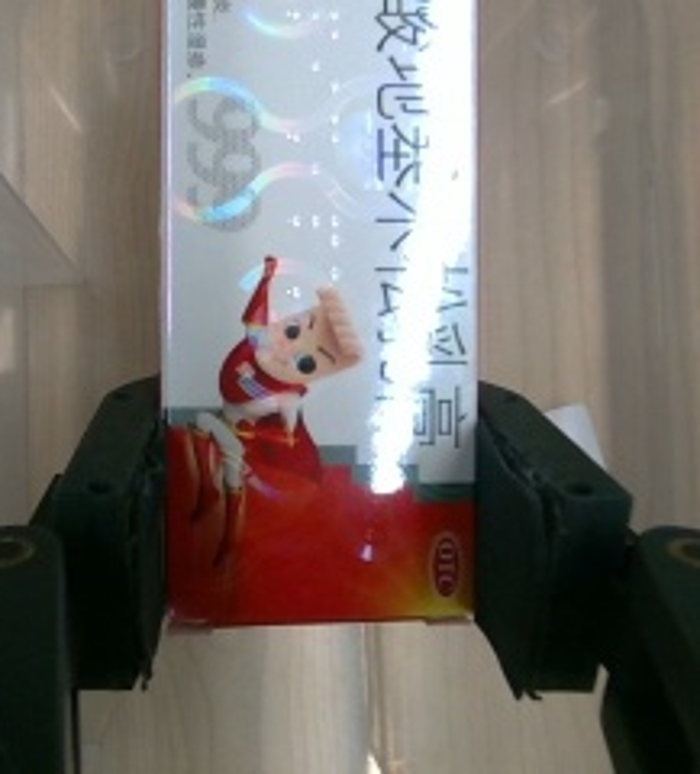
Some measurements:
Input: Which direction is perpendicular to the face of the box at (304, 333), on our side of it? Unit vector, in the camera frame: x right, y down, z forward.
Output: (0.17, 0.01, -0.99)
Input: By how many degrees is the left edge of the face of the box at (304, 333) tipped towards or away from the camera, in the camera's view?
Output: 6 degrees towards
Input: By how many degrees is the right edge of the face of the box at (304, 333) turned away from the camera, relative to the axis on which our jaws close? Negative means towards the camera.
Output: 1
